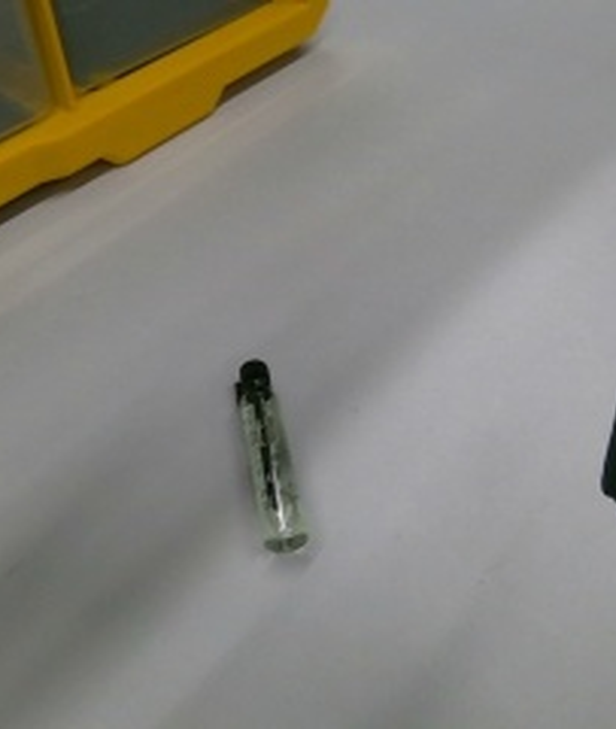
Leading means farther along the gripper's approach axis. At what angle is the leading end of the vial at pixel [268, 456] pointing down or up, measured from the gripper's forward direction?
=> 37 degrees up.
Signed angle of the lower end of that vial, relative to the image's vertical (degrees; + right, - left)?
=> 12
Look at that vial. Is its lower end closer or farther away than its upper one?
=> Closer.
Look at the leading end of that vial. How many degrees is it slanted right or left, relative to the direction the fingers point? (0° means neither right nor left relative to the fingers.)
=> 12 degrees left.
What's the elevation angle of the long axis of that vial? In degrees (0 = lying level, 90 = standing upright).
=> 5 degrees.
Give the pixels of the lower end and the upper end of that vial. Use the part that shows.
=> [289, 552] and [247, 362]
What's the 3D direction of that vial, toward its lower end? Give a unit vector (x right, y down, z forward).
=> x=0.23, y=0.80, z=-0.56
